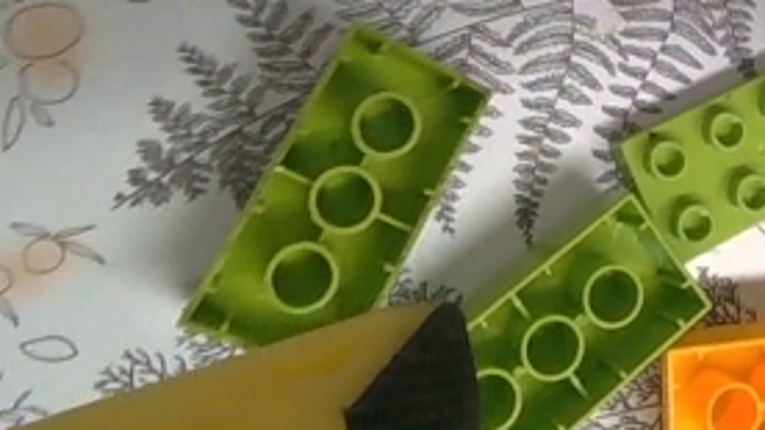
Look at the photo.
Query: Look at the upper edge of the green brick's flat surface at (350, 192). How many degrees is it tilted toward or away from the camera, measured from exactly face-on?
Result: 0 deg
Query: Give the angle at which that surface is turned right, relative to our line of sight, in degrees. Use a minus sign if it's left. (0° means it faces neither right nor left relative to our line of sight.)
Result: 1
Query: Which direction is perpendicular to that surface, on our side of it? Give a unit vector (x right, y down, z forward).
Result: x=0.04, y=0.01, z=-1.00
